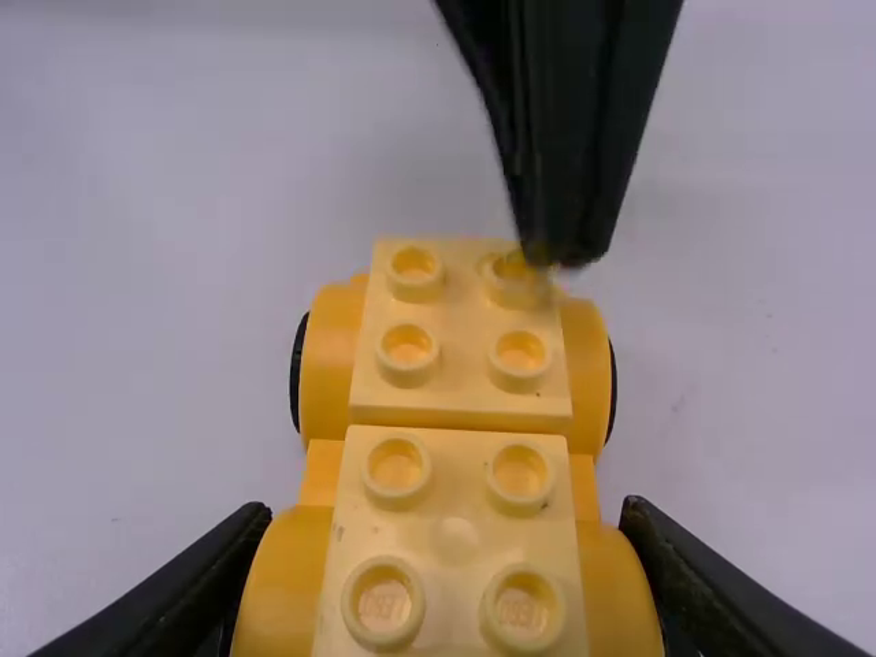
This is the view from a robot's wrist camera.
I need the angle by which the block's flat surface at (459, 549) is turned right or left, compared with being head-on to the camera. right by 4 degrees
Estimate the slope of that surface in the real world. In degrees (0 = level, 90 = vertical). 4 degrees
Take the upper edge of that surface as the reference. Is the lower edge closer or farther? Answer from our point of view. closer
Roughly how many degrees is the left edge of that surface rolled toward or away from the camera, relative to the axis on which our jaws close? toward by 3 degrees
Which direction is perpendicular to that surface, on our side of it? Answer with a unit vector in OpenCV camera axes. [0.03, -0.55, -0.84]
